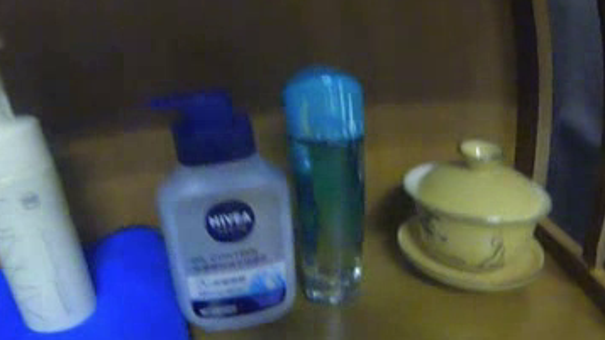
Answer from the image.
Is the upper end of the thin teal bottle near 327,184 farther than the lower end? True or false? false
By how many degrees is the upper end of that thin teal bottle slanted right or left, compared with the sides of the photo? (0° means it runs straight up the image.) left by 3°
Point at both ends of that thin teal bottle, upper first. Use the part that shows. 316,66 and 328,303
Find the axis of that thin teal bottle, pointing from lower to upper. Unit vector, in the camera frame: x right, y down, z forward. x=-0.04, y=-0.91, z=-0.40
